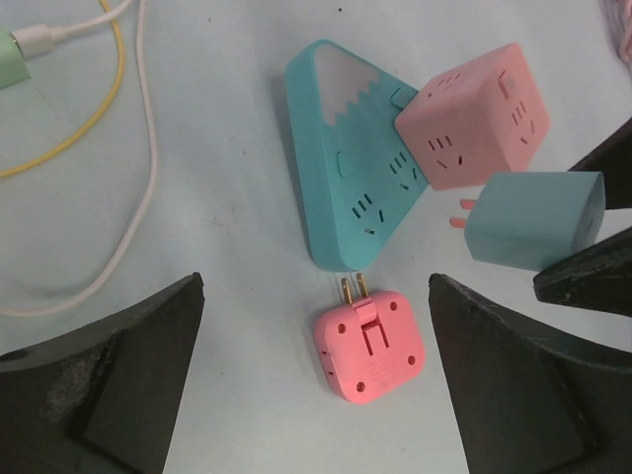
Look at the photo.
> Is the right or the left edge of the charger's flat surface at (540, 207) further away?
left
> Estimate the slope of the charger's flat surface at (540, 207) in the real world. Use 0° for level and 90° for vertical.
61 degrees
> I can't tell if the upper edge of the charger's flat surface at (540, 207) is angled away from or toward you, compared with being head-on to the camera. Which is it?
away
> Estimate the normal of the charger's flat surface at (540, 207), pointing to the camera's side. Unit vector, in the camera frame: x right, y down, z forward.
(-0.45, -0.67, -0.59)
